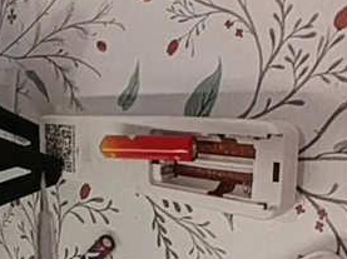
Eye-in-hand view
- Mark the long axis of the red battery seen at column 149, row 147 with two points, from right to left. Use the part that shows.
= column 197, row 149 and column 100, row 147
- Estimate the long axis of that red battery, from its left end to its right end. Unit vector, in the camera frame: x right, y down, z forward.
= (0.91, -0.01, -0.41)
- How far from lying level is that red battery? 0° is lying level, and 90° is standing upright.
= 13°.
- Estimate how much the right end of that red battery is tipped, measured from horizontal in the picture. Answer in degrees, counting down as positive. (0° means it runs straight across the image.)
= 1
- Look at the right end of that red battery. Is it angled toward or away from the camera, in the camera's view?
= Toward.
